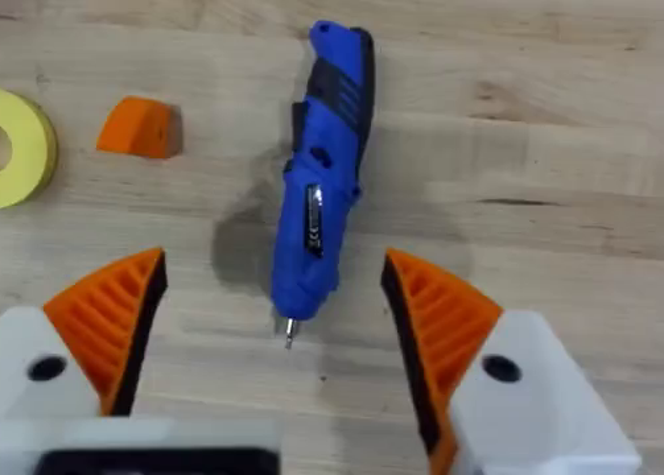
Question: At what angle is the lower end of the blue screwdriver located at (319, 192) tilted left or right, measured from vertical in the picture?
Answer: 10 degrees left.

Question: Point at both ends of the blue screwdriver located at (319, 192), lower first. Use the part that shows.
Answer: (291, 349) and (350, 24)

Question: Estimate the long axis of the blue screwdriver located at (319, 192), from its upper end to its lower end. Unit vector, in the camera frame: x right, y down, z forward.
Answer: x=-0.18, y=0.98, z=0.05

